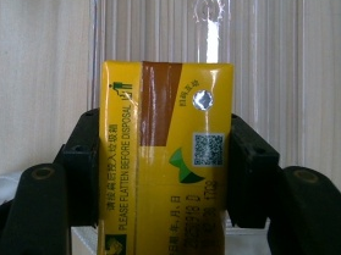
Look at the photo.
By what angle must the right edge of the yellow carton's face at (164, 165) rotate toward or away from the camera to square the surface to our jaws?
0 deg
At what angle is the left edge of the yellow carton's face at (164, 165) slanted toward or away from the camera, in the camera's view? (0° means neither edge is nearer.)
toward by 7 deg
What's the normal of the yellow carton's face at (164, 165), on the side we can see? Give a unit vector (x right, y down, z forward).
(0.15, 0.06, -0.99)
